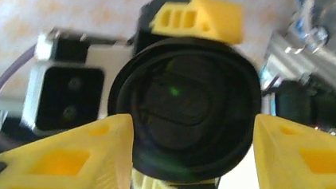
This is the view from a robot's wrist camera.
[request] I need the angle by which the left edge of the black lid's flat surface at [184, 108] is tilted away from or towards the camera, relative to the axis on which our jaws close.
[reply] Towards by 6 degrees
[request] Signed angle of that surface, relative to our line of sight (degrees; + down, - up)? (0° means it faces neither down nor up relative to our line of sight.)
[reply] 13
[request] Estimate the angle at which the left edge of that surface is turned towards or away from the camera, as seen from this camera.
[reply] Towards by 4 degrees
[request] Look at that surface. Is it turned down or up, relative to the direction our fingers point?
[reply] Up
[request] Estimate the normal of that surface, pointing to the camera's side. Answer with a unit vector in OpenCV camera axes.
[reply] x=0.02, y=0.19, z=-0.98
